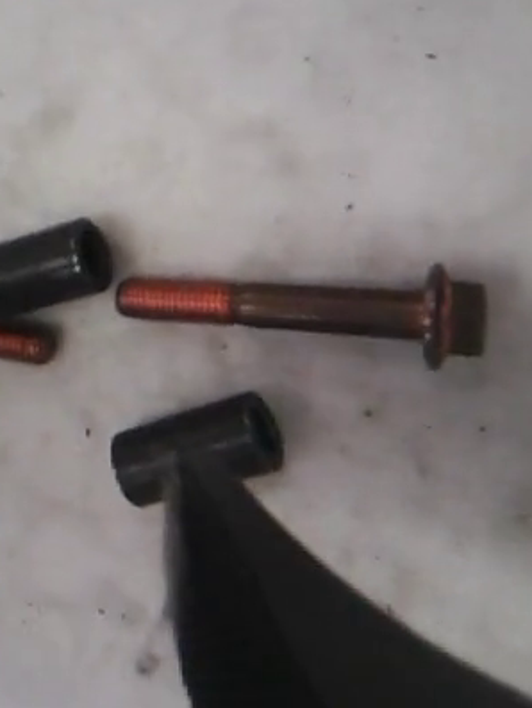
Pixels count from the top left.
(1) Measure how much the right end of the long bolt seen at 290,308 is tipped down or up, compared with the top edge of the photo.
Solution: 3 deg down
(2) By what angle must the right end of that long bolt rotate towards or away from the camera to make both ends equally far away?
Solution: turn it 14 deg away from the camera
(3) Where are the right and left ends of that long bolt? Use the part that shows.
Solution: 486,319 and 116,297
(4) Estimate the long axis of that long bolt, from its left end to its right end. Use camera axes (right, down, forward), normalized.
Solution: (0.96, 0.07, -0.26)
